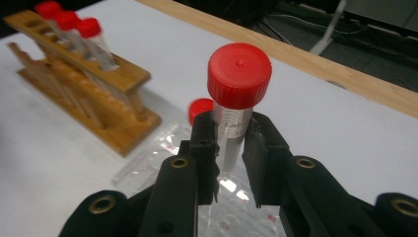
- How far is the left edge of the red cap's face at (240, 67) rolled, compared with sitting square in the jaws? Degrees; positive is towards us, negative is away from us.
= -1
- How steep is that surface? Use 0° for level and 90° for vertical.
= 14°
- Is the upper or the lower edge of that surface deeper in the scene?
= upper
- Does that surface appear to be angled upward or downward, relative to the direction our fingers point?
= up
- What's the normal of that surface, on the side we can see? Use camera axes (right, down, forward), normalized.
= [-0.01, -0.43, -0.90]
